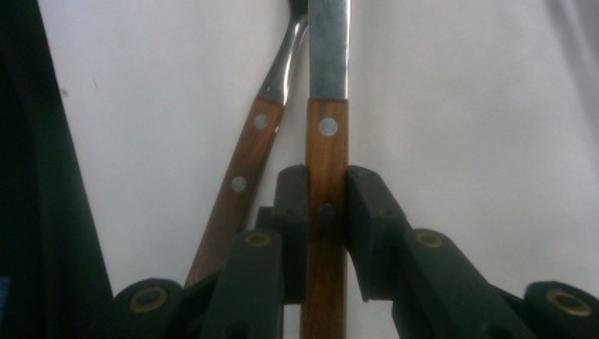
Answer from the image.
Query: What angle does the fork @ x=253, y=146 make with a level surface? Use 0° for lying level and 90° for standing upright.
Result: 2 degrees.
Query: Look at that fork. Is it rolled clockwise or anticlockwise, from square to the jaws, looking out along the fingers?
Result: Clockwise.
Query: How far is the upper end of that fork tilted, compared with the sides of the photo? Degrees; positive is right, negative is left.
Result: 21
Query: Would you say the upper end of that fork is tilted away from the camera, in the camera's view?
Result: Yes.
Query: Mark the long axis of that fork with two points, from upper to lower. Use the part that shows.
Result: x=308, y=1 and x=199, y=289
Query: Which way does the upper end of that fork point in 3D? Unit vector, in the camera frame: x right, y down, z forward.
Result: [0.33, -0.94, 0.12]
